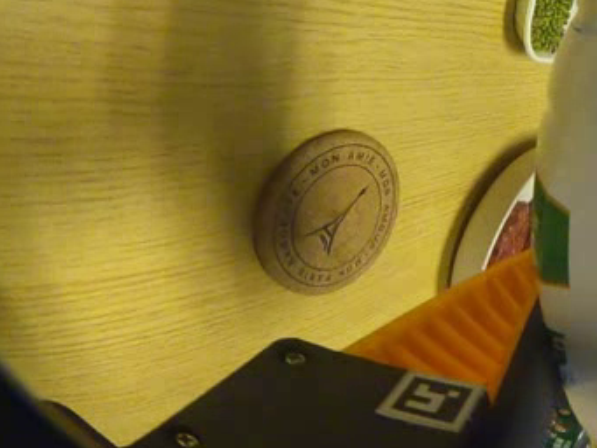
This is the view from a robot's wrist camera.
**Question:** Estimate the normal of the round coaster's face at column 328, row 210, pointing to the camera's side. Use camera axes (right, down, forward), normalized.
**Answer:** [0.70, 0.31, -0.64]

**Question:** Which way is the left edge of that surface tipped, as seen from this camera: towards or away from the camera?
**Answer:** Towards the camera

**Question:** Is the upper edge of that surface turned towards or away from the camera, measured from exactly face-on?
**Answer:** Towards the camera

